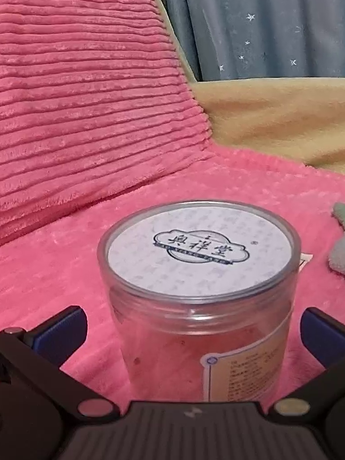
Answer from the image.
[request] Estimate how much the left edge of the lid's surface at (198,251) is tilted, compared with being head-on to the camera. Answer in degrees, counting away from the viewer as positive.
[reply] 3
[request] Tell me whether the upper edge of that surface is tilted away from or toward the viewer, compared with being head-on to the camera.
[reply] Away.
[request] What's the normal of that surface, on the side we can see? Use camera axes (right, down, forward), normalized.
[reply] (-0.07, -0.86, -0.51)
